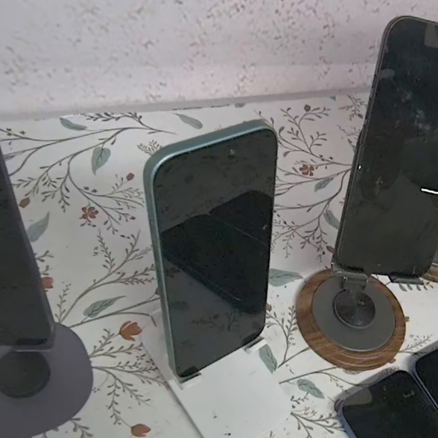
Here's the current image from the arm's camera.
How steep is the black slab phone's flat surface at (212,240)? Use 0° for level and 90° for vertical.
80°

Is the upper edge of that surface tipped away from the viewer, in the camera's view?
No

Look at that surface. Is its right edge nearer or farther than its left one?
Farther

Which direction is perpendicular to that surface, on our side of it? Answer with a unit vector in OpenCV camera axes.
[0.54, 0.50, -0.68]

